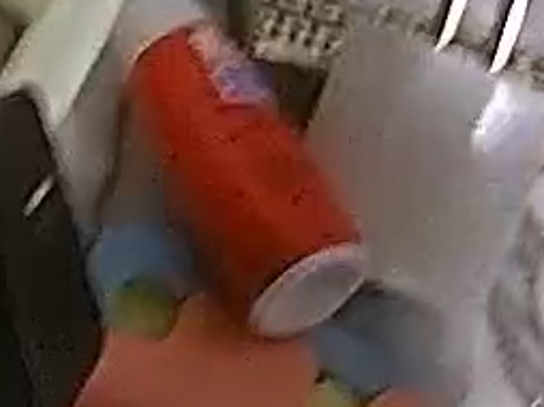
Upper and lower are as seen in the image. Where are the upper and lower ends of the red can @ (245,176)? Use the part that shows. (170,30) and (315,324)
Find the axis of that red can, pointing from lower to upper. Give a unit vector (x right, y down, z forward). [-0.41, -0.80, 0.43]
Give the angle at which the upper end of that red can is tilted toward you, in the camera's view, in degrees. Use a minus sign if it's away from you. -27
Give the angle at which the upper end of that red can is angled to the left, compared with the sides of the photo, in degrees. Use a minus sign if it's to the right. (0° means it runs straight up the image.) 26
